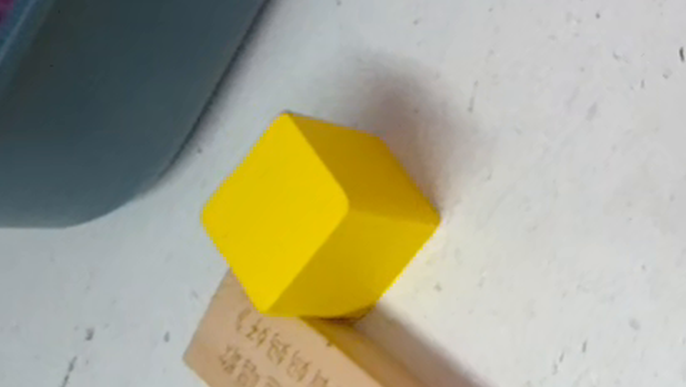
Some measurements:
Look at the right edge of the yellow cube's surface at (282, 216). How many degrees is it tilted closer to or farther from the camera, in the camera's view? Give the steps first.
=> Normal (right, down, forward): x=-0.64, y=-0.11, z=-0.76
Result: Closer by 43°.
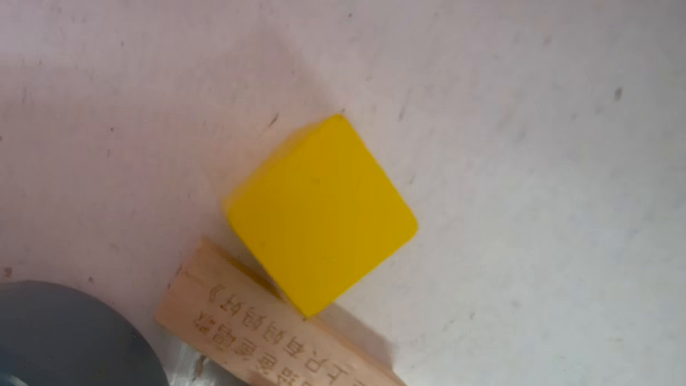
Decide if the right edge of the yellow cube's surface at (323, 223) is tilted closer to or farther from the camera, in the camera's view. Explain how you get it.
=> Normal (right, down, forward): x=0.34, y=0.06, z=-0.94
Result: Farther.
